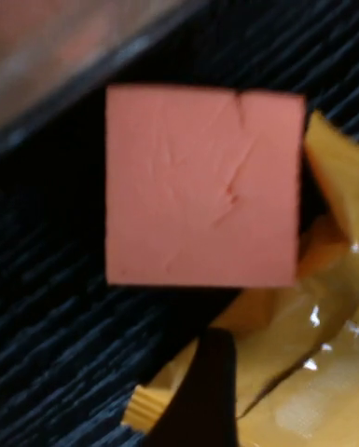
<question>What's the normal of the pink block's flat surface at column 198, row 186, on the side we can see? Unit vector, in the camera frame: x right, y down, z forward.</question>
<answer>[0.03, 0.08, -1.00]</answer>
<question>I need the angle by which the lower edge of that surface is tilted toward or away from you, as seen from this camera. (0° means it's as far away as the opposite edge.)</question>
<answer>1° away from me</answer>
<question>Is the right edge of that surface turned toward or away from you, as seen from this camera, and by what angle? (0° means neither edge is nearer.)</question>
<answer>4° away from me</answer>
